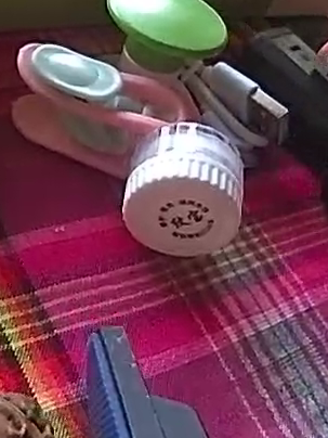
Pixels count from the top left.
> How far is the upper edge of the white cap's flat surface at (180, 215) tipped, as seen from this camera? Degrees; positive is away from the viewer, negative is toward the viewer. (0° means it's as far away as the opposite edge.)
-47
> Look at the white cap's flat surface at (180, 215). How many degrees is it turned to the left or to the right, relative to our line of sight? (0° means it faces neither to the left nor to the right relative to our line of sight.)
5 deg to the left
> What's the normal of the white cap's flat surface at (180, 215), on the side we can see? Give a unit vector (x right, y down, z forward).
(-0.08, 0.73, -0.68)
